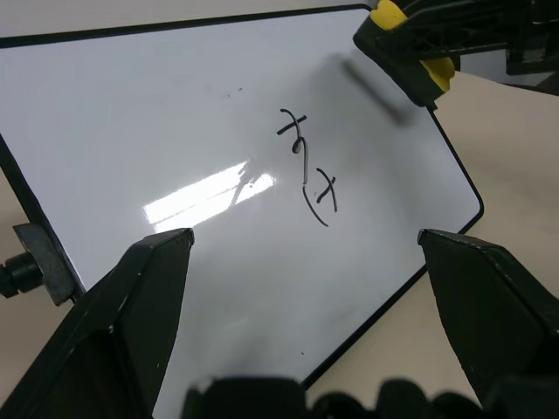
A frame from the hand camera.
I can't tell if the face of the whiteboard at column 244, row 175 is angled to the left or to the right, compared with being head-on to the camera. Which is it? Right.
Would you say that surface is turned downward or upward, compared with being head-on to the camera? Up.
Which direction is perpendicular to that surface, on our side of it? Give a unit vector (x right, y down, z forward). [0.47, -0.29, -0.84]
